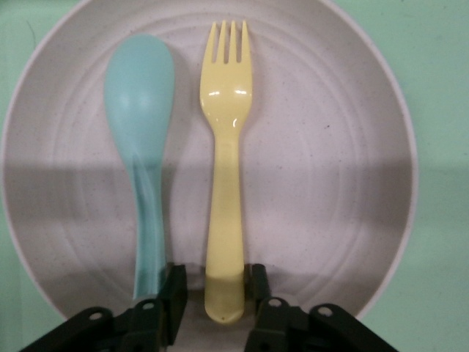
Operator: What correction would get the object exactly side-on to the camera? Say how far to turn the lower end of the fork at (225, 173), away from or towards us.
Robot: Turn it 3° towards us
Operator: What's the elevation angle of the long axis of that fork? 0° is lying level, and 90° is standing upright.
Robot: 2°
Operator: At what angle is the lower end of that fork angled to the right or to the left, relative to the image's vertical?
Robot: 0°
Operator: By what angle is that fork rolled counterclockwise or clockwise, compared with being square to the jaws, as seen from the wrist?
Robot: 1° CW
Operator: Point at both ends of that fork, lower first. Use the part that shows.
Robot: (224, 323) and (227, 20)
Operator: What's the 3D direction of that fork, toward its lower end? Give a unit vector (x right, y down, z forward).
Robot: x=-0.01, y=1.00, z=0.05
